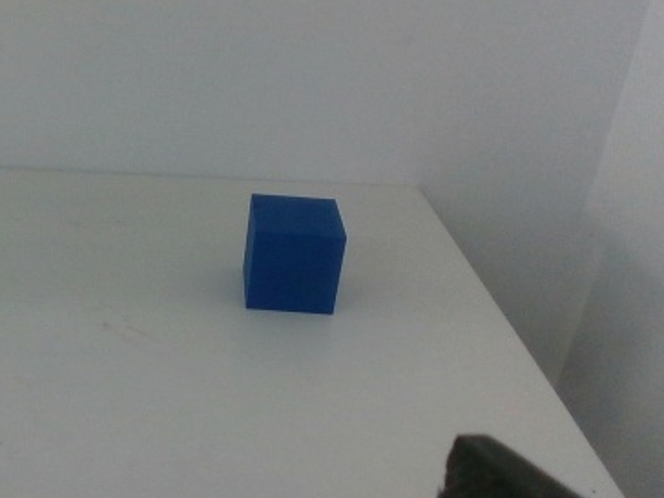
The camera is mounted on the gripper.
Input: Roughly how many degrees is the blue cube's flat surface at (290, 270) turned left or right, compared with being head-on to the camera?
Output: Right by 3 degrees
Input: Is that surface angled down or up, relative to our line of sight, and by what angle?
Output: Down by 29 degrees
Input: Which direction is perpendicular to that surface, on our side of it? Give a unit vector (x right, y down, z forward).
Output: (0.09, 0.46, -0.88)
